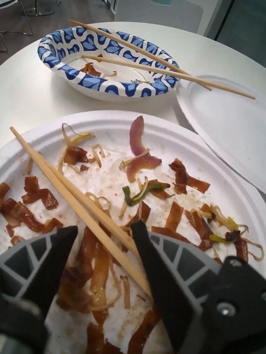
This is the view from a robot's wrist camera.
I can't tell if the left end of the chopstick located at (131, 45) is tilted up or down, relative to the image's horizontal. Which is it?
Up

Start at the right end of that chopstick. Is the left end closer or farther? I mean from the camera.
Farther

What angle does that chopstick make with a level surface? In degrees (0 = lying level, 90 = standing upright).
1 degree

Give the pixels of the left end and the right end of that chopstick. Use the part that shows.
(68, 19) and (189, 76)

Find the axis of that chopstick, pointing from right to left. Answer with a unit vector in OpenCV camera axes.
[-0.78, -0.61, 0.12]

